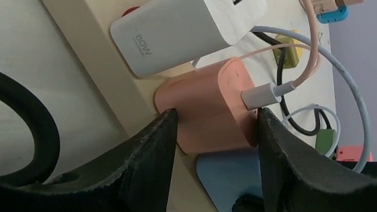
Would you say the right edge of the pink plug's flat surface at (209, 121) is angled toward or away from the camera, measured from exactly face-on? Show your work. Normal (right, down, forward): x=-0.51, y=0.51, z=-0.70
Result: Toward.
